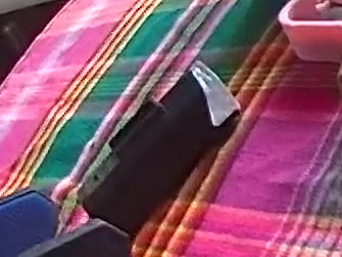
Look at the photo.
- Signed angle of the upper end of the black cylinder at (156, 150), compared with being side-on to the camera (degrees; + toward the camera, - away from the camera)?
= 2
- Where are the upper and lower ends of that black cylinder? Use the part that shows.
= (223, 80) and (94, 223)
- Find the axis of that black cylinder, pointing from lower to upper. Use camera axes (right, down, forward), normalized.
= x=0.72, y=-0.69, z=0.00
